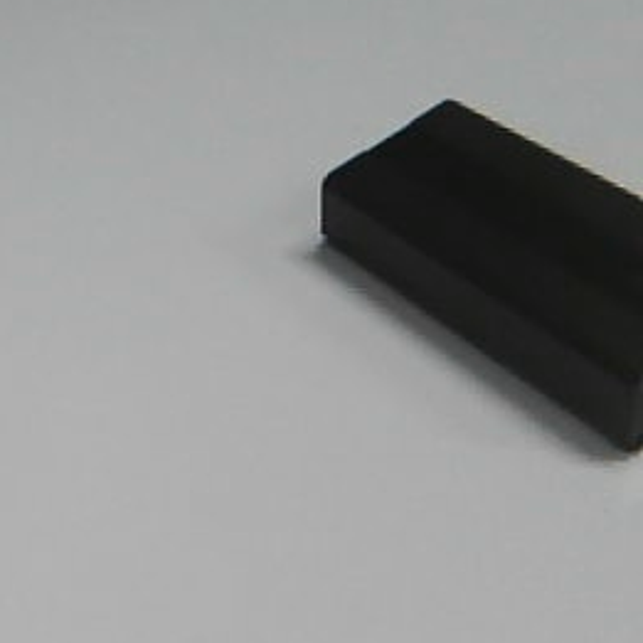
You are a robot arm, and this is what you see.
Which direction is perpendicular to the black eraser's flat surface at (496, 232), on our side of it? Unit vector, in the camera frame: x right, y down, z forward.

[-0.10, -0.66, -0.74]

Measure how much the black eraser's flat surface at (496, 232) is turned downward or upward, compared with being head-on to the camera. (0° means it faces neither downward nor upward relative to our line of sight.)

45° upward.

